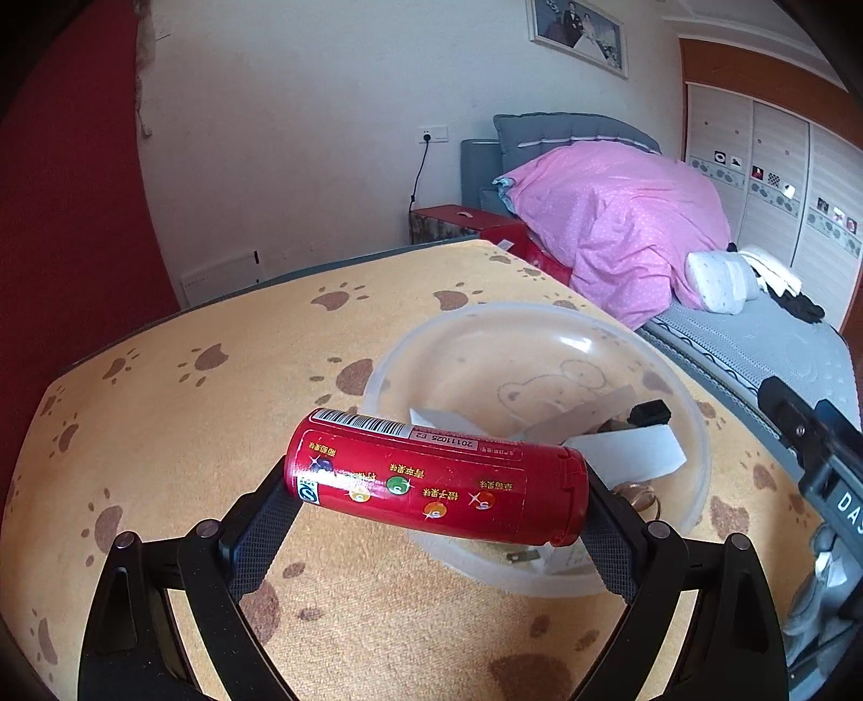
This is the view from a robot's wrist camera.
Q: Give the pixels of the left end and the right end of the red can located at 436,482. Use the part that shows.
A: 287,447 and 587,501
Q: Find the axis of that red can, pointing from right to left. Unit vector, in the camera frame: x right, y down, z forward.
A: (-0.98, -0.15, 0.13)
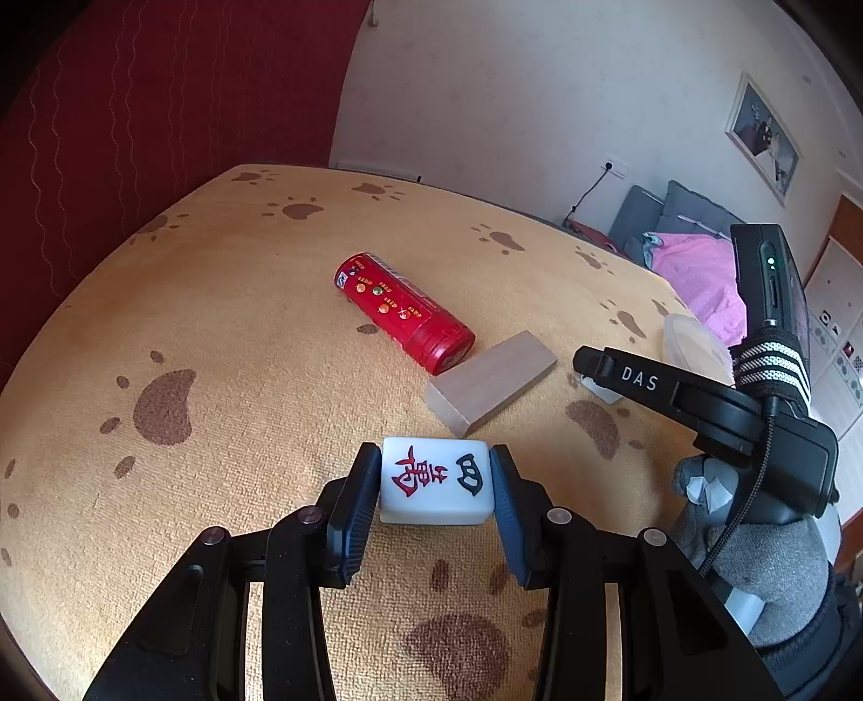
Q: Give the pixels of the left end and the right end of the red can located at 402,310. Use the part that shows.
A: 345,260 and 459,361
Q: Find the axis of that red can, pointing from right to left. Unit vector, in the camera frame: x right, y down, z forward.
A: (-0.68, -0.63, 0.38)
